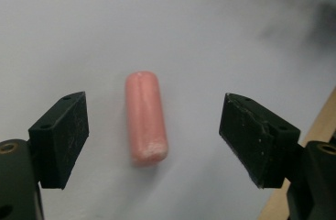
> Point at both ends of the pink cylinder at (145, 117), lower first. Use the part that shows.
(150, 164) and (140, 71)
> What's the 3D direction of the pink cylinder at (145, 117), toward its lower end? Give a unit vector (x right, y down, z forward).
[0.14, 0.92, -0.36]
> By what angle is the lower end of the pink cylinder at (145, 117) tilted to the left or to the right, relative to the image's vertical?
Right by 6 degrees
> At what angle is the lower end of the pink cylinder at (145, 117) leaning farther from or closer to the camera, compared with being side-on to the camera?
Closer by 21 degrees
